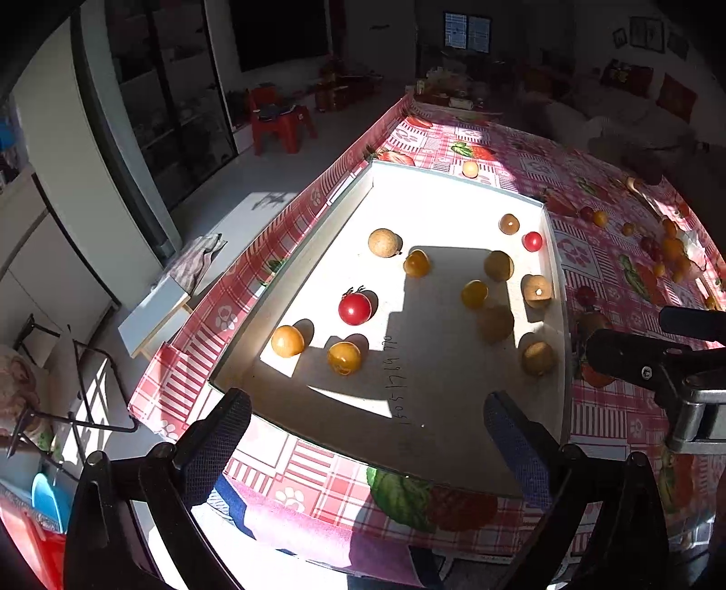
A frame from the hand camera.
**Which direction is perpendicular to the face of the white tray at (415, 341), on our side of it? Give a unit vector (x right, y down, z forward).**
x=-0.03, y=-0.63, z=-0.77

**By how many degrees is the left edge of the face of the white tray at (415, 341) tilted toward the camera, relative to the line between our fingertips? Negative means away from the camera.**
-2

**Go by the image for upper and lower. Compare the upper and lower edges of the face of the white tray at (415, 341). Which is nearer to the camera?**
The lower edge.

